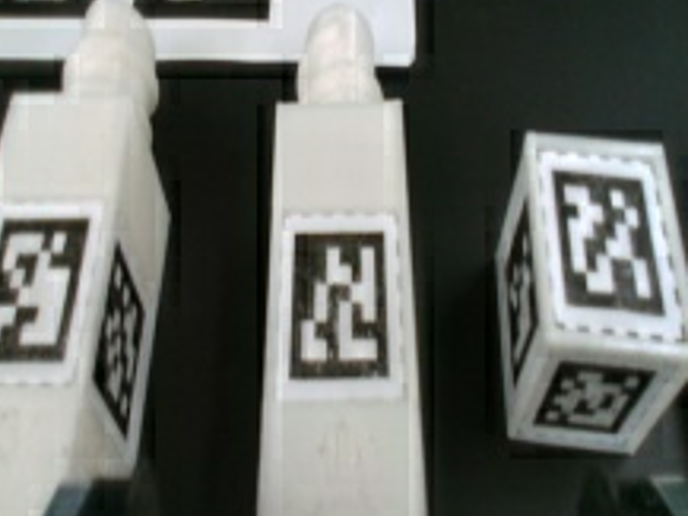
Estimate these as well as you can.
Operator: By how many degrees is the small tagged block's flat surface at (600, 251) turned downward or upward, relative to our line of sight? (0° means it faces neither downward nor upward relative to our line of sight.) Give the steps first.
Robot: Normal (right, down, forward): (-0.03, -0.54, -0.84)
Result: 35 degrees up
